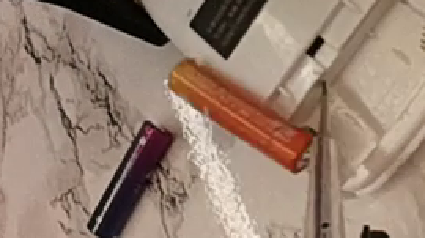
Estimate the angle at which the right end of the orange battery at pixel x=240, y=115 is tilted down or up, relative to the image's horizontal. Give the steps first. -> Ends: right x=310, y=156; left x=172, y=71
Result: 32° down
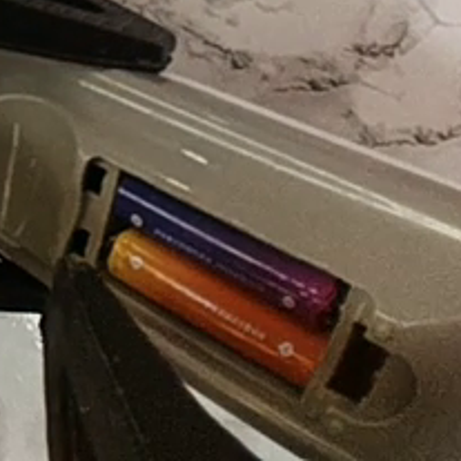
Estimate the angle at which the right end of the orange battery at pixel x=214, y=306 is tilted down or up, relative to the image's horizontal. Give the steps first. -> Ends: right x=317, y=368; left x=113, y=243
Result: 31° down
